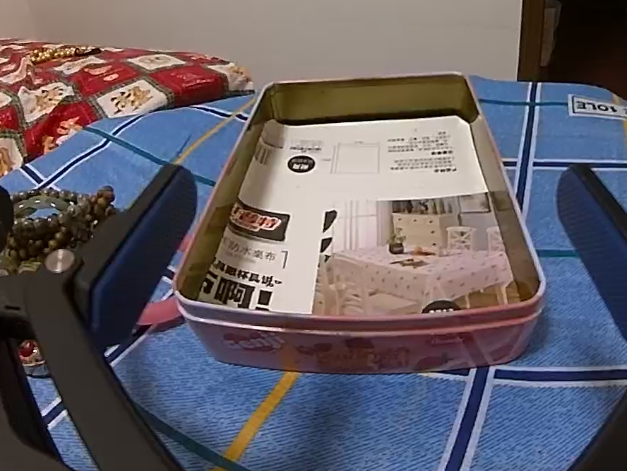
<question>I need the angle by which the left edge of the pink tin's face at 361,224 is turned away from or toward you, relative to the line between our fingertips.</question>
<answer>3° away from me</answer>
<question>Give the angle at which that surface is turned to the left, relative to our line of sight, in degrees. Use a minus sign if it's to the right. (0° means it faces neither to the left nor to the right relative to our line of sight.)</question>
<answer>5</answer>
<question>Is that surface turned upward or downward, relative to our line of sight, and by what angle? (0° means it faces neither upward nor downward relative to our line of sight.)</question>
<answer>44° upward</answer>
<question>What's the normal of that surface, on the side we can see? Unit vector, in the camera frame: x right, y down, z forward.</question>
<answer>[-0.12, -0.67, -0.73]</answer>
